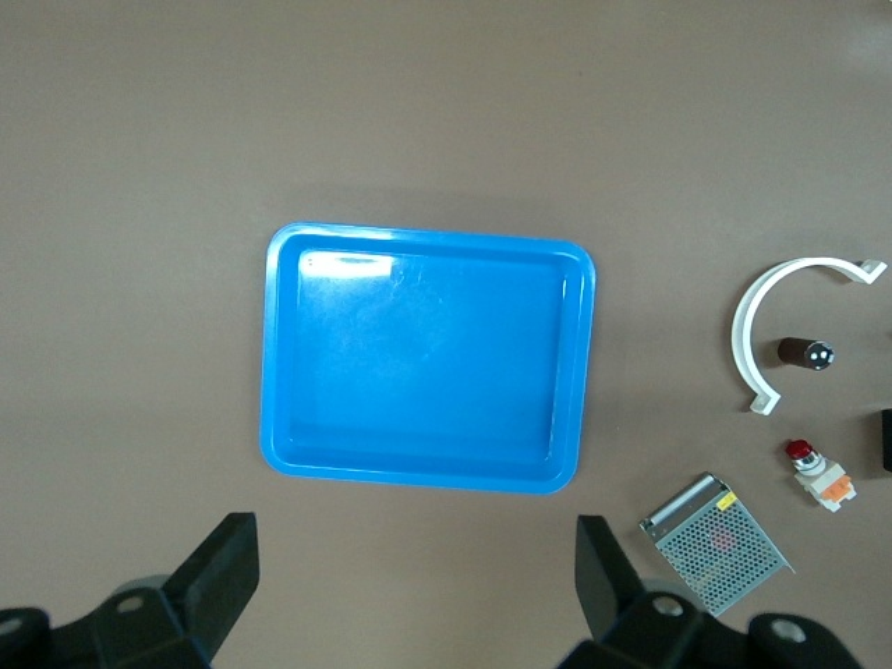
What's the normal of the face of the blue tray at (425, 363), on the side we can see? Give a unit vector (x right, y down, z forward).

(0.00, 0.09, -1.00)

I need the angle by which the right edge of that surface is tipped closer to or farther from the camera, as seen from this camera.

2 degrees closer

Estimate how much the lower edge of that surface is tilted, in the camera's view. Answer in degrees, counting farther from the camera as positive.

8

